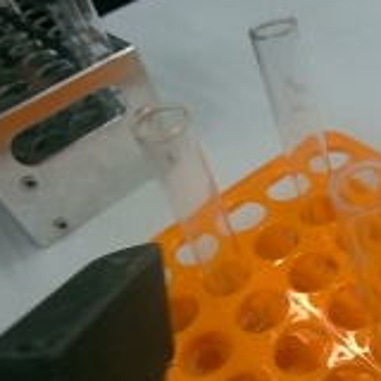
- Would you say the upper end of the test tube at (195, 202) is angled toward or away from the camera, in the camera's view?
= Toward the camera.
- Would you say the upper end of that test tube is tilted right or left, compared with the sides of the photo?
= Left.
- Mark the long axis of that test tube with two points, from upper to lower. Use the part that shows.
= (154, 105) and (234, 292)
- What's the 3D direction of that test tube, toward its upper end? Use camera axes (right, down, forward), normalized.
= [-0.28, -0.70, -0.66]
